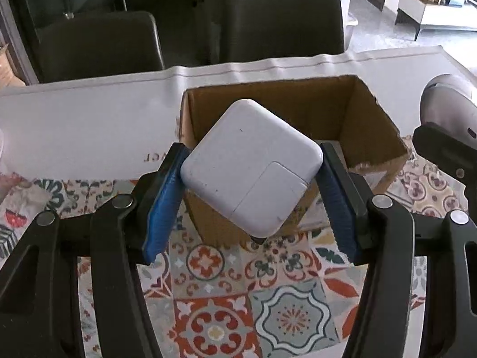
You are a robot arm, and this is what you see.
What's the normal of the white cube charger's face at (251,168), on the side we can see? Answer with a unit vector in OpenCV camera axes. (0.02, -0.16, -0.99)
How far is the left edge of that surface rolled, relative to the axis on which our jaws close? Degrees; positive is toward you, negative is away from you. 3
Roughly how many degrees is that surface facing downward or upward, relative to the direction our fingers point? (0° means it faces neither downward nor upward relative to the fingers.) 45 degrees upward
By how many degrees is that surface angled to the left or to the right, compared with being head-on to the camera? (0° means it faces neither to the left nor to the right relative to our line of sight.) 4 degrees to the right
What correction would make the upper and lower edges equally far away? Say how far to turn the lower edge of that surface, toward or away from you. Turn it 12 degrees away from me
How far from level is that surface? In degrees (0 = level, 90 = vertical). 23 degrees
